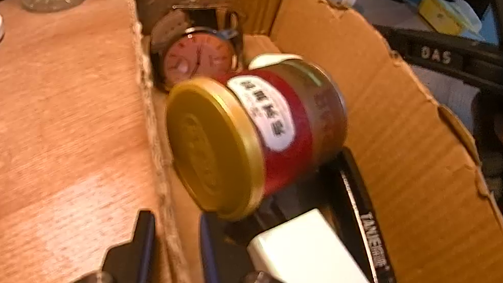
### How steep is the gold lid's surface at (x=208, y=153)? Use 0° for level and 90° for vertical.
90 deg.

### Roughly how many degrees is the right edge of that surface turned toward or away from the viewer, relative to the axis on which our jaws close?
58 deg toward.

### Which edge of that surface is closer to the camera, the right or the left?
Right.

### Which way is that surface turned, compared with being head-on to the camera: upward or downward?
Down.

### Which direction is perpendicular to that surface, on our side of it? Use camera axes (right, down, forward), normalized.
(-0.71, 0.33, -0.63)

